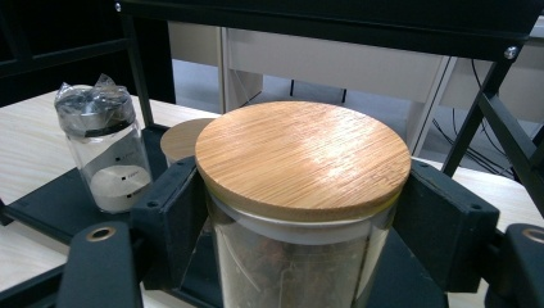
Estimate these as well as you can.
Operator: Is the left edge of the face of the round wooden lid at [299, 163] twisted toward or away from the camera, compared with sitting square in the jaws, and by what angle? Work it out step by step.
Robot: Normal (right, down, forward): (0.01, -0.80, -0.59)
Line between the fingertips: (1.00, 0.01, 0.01)
Result: 0°
